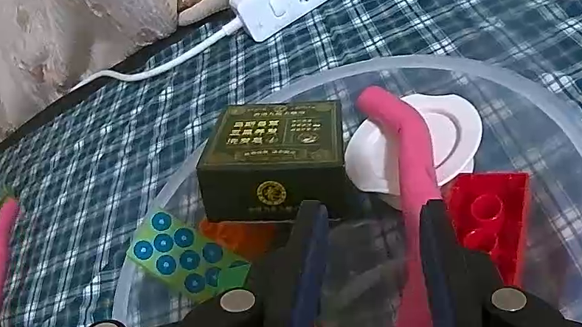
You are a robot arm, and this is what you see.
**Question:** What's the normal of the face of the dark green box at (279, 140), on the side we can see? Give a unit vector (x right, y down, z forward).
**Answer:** [-0.11, -0.81, -0.57]

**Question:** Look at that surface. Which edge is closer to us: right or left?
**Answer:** Right.

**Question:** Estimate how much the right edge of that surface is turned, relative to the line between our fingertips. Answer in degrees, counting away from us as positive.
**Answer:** -1

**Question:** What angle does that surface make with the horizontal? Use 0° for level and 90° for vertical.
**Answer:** 22°.

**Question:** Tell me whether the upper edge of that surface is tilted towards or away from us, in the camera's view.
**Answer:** Away.

